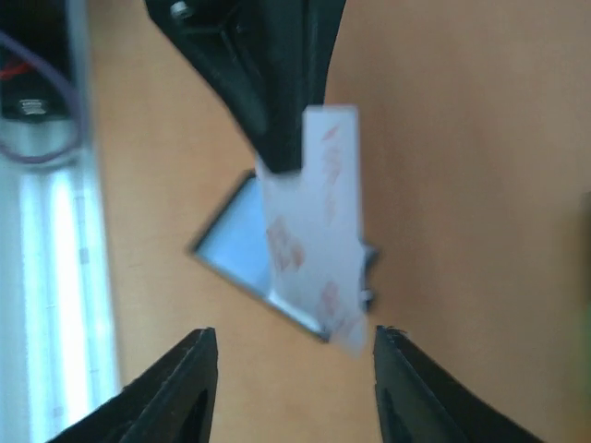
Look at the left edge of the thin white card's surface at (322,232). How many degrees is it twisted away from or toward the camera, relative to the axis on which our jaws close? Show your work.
Normal (right, down, forward): (-0.72, 0.29, -0.63)
Line between the fingertips: (1.00, 0.00, 0.00)
Result: away by 46 deg

